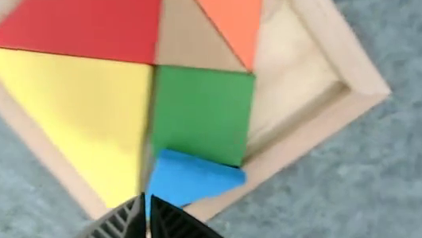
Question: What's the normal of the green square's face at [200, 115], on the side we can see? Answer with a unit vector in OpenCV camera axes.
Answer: x=-0.04, y=0.15, z=-0.99

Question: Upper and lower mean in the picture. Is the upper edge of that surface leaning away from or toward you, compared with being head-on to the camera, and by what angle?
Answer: 8 deg toward.

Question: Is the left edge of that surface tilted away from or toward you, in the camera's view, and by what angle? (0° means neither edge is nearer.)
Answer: 4 deg away.

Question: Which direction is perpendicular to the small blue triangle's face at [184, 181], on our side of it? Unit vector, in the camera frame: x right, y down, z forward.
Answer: x=-0.05, y=0.30, z=-0.95

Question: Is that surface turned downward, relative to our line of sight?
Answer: Yep.

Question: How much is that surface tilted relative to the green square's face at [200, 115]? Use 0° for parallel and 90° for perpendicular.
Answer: 9 deg.

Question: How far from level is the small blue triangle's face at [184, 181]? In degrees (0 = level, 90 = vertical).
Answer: 10 deg.

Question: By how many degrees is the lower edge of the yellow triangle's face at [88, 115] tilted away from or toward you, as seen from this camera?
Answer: 9 deg away.

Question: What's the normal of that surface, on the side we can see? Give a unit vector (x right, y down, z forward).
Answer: x=-0.01, y=0.15, z=-0.99

